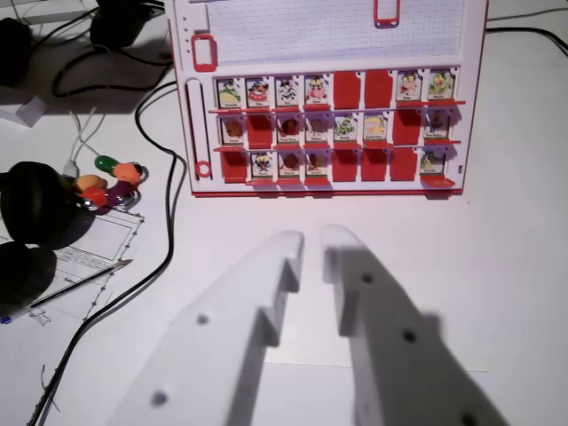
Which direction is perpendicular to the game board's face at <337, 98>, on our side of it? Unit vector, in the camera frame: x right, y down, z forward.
[-0.09, 0.35, -0.93]
